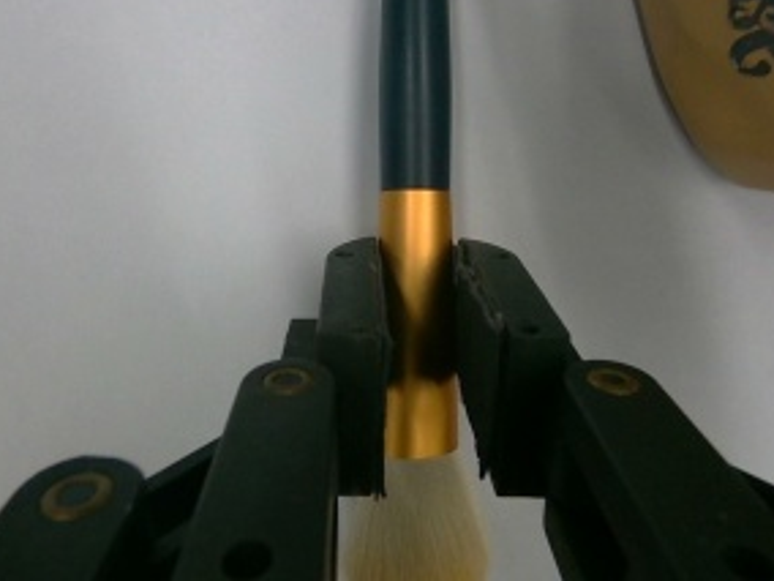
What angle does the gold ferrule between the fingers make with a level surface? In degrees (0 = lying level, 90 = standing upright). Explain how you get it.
Ends: upper x=415, y=190; lower x=425, y=456
Axis, lower to upper (right, down, forward): [-0.04, -0.99, -0.09]
Up: [0.15, 0.12, -0.98]
Result: 2 degrees

